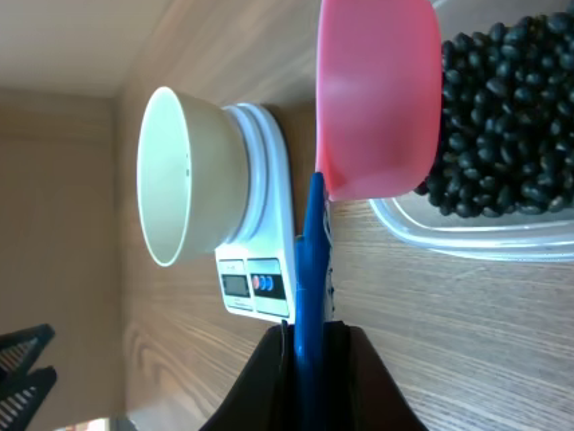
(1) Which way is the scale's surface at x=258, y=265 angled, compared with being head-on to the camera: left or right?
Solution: left
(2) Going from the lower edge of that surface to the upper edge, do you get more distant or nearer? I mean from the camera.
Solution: nearer
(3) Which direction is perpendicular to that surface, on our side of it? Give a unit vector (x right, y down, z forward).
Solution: x=-0.84, y=0.14, z=-0.53
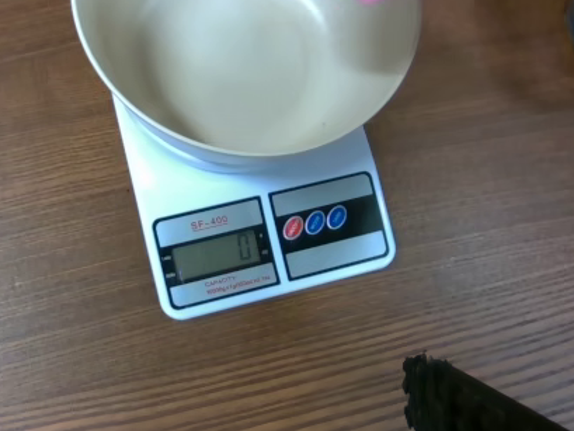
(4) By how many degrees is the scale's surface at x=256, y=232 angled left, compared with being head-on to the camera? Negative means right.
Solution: -12
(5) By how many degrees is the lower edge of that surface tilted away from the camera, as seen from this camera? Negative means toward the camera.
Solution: -2
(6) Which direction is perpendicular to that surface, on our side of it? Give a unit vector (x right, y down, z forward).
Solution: x=0.26, y=-0.08, z=-0.96
